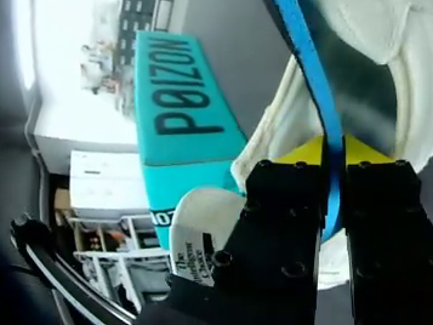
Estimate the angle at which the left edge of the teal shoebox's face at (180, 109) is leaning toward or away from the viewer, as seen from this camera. 8° toward.
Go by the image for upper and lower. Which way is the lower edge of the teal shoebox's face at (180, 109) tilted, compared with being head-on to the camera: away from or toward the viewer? Toward.
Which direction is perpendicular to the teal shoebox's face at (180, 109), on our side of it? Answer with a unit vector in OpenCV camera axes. (0.12, -0.65, -0.75)
